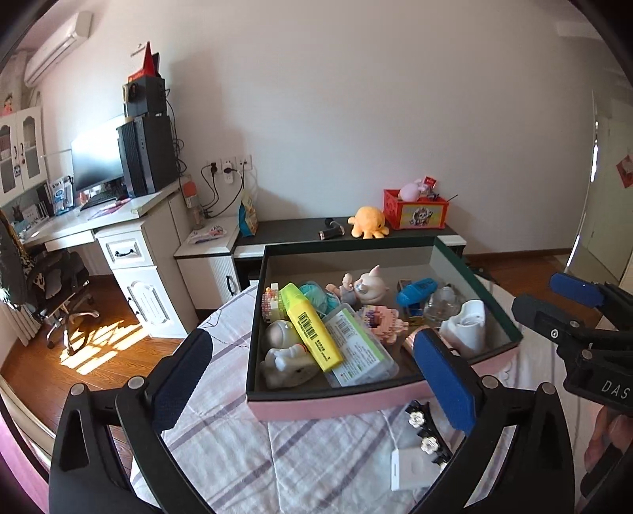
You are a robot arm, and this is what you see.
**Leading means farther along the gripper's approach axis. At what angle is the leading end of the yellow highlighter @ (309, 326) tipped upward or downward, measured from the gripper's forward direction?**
29 deg up

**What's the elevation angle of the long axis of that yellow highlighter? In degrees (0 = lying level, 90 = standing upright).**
11 deg

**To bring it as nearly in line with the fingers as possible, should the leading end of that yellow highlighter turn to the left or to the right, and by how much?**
Turn it 30 deg right

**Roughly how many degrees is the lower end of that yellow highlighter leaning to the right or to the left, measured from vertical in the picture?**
30 deg right

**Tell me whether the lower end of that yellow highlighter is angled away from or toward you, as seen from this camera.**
Toward

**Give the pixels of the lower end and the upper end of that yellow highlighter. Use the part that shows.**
(333, 367) and (285, 285)

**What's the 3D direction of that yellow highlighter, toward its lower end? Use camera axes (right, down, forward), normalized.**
x=0.47, y=0.62, z=-0.63

